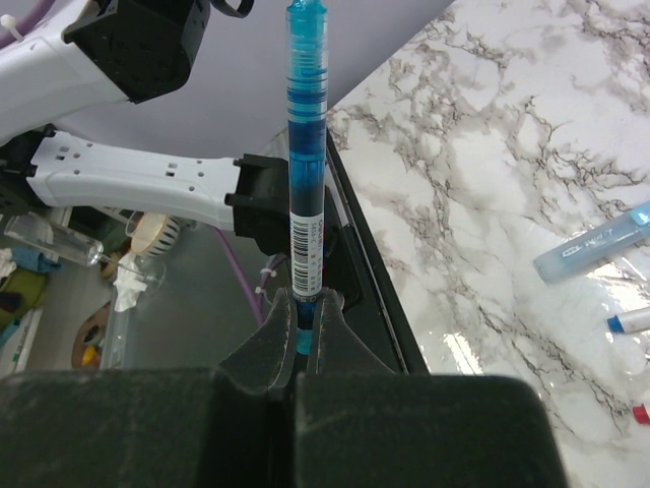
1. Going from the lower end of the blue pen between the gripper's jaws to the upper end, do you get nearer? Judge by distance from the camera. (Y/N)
Y
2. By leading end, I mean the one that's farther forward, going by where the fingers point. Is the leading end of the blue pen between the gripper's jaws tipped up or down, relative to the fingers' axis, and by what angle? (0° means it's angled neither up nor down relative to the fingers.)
73° up
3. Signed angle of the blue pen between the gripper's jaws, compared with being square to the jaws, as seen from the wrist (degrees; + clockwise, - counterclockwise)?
2
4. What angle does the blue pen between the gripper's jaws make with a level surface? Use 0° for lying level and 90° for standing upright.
45°
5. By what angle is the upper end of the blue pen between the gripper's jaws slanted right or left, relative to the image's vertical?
0°
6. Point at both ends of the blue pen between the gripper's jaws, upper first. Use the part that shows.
(307, 0) and (307, 355)
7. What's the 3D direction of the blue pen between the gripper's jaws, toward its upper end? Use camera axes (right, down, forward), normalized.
(0.02, -0.84, -0.54)
